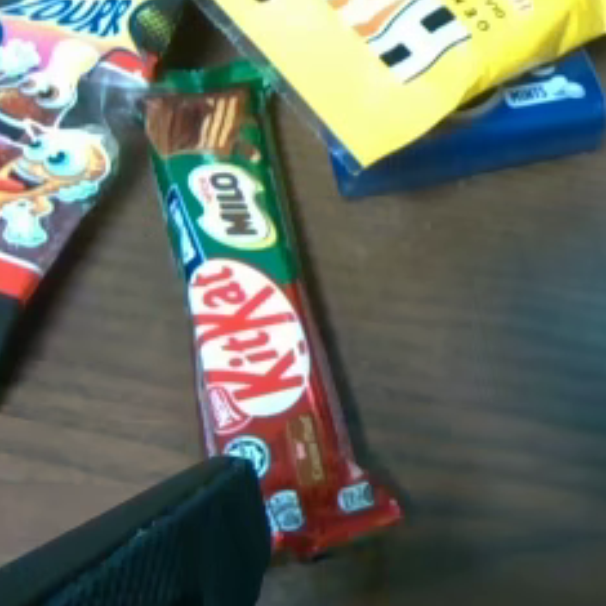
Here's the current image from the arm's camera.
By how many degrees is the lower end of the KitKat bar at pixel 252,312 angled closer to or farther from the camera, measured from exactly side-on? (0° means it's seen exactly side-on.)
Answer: 30° closer
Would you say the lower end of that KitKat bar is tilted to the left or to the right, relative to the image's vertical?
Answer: right
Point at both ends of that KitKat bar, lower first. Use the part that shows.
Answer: 311,556 and 195,69
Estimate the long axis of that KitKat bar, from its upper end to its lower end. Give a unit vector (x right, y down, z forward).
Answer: [0.23, 0.85, -0.47]
